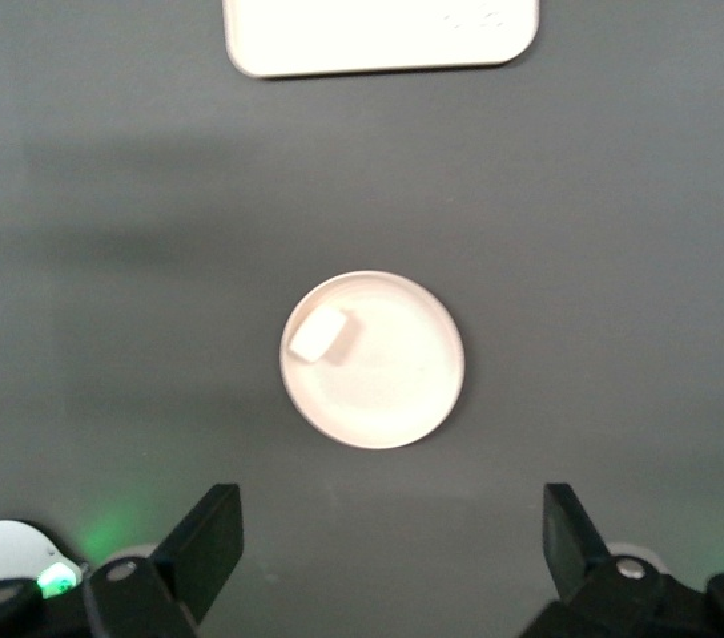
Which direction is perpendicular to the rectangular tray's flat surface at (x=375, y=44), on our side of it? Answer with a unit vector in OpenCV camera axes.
(-0.24, 0.17, -0.96)
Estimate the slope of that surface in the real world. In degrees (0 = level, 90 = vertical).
2°.
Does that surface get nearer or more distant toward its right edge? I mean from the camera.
Nearer.
